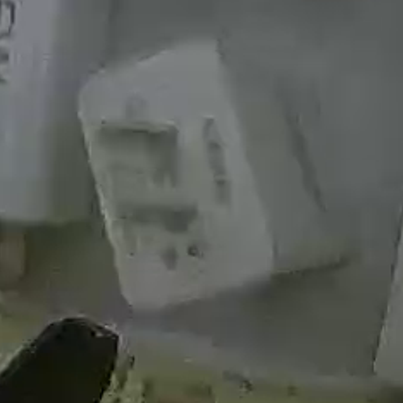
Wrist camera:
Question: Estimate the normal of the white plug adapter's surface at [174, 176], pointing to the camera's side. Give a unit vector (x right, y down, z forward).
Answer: x=-0.35, y=0.03, z=-0.94

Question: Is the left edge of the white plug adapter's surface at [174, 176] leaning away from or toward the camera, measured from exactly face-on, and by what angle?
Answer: 22° away from the camera

